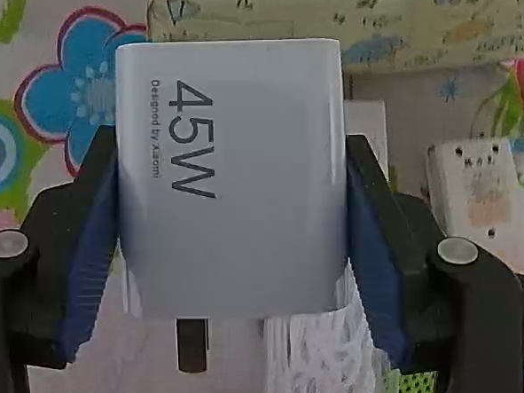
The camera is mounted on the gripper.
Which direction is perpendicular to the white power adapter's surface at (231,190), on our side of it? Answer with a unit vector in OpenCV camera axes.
(0.02, 0.08, -1.00)
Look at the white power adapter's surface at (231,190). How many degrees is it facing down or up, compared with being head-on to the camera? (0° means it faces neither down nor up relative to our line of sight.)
Down by 4°
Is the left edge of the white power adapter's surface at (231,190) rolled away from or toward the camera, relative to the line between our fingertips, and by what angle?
Away by 3°
